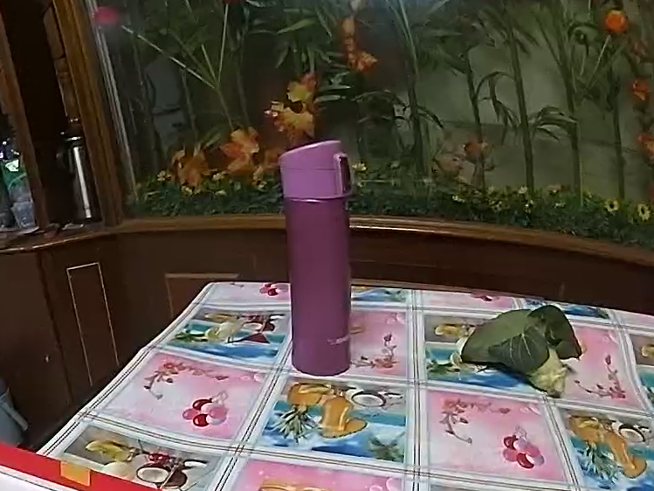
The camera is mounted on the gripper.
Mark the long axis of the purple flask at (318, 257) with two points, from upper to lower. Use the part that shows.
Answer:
(311, 140) and (315, 375)
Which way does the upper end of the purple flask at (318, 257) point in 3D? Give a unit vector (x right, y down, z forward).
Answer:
[0.02, -0.97, -0.25]
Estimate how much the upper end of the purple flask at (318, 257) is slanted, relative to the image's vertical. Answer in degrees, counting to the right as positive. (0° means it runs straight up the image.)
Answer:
-1
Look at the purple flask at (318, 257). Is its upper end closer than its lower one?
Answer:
yes
